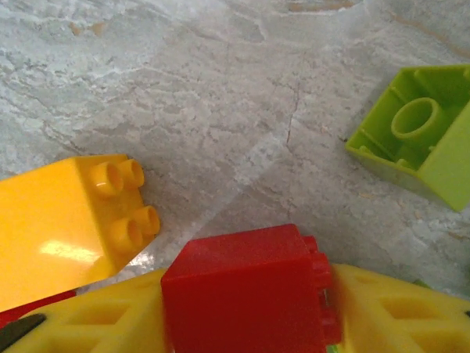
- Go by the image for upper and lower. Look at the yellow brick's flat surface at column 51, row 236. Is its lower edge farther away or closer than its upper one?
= Farther away.
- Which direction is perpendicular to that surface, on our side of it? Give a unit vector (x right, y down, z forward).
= (-0.06, 0.08, -0.99)
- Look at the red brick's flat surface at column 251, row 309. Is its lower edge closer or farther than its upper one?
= Farther.
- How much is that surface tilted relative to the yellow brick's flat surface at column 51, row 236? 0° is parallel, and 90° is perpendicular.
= 2 degrees.
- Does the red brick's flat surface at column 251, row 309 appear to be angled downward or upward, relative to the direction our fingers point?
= Up.
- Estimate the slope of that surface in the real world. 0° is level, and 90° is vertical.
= 3 degrees.
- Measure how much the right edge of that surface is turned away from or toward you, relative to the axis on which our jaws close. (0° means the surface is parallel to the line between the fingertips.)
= 2 degrees away.
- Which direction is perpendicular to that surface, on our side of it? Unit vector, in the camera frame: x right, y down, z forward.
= (-0.02, 0.09, -1.00)
